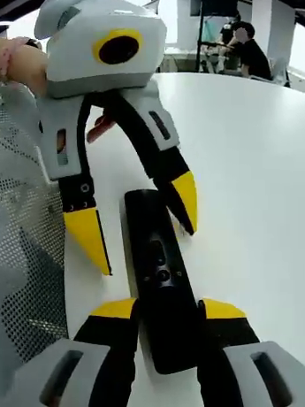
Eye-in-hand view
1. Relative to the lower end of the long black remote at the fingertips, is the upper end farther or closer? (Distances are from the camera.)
farther
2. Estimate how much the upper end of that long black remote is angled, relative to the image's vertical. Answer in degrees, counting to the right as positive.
-12
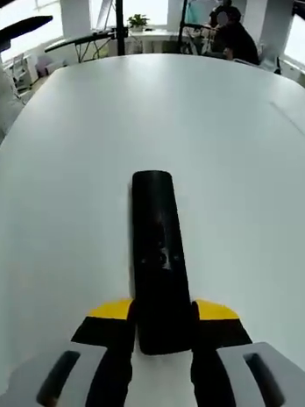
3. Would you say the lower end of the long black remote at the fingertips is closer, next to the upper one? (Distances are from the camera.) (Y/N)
Y
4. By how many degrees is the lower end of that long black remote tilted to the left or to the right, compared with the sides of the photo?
right by 4°
